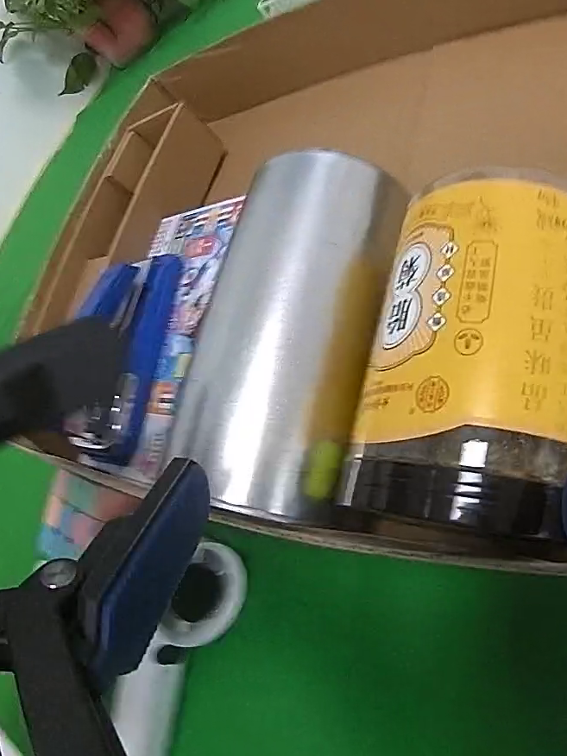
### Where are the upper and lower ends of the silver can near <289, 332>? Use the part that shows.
<345, 154> and <241, 512>

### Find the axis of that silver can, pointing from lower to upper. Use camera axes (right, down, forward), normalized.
x=0.26, y=-0.93, z=0.27

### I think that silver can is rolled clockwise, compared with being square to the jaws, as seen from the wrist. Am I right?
yes

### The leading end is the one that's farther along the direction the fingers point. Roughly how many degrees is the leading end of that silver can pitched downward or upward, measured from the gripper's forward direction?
50 deg upward

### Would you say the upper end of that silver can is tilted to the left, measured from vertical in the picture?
no

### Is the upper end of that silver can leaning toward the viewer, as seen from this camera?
no

